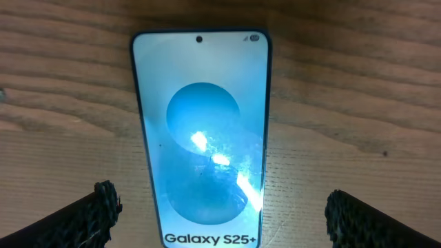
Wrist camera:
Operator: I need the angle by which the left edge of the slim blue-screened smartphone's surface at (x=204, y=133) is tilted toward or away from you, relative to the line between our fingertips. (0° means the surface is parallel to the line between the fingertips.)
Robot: Away by 1°
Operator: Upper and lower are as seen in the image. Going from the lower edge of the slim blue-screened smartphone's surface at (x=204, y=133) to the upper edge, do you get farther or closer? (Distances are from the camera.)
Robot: Closer
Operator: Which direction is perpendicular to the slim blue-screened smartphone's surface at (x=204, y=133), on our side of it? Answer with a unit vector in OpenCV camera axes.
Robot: x=-0.03, y=0.36, z=-0.93
